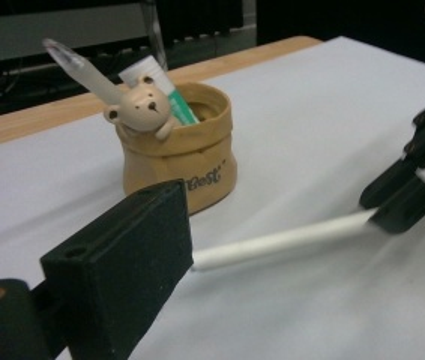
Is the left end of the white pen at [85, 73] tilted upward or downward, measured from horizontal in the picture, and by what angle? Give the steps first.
Ends: left [44, 39]; right [119, 102]
Result: 40 deg up
